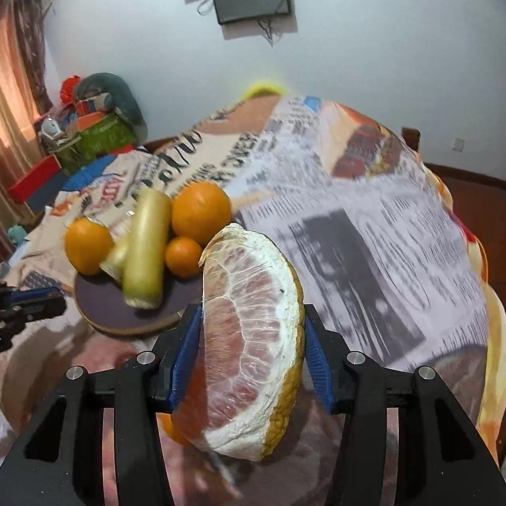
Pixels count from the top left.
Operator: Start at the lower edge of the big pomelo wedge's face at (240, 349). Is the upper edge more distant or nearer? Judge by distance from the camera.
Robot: more distant
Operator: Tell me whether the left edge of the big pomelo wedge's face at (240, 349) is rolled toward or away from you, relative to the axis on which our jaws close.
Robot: away
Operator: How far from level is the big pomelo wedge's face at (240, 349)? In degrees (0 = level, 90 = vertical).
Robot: 21°
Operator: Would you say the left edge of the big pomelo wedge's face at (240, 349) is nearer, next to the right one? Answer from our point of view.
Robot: no
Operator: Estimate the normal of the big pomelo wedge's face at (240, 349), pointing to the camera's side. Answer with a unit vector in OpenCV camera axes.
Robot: [-0.38, -0.50, -0.78]
